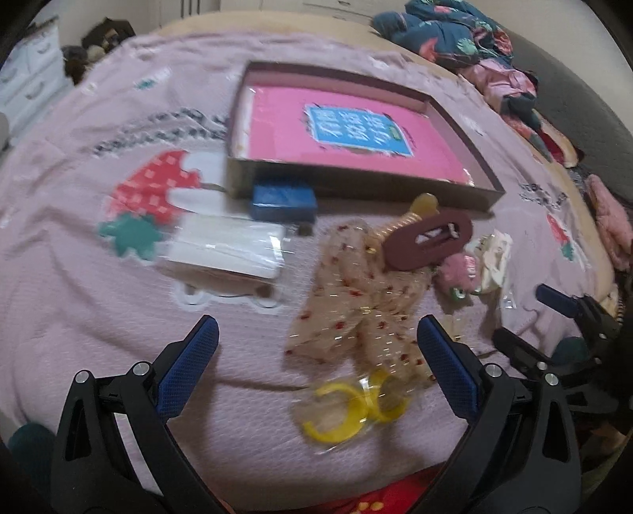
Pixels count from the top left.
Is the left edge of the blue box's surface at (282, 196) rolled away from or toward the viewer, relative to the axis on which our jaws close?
toward
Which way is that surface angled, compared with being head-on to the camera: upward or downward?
up
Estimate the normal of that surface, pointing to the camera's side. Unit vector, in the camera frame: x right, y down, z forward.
x=0.19, y=-0.50, z=-0.84
